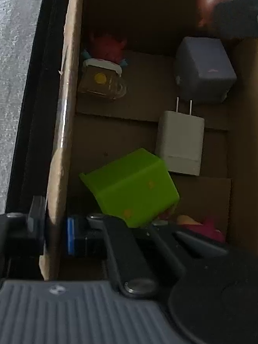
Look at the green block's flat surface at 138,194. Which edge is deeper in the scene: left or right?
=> right
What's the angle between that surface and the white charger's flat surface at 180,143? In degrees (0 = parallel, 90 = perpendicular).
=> 9 degrees
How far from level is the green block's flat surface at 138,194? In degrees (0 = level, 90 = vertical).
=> 7 degrees
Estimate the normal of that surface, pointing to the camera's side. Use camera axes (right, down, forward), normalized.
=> [0.31, -0.15, -0.94]
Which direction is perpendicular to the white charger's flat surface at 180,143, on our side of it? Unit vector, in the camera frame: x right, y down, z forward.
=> [0.19, -0.07, -0.98]
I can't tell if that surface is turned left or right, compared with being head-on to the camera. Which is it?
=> right
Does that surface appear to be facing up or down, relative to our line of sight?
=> up
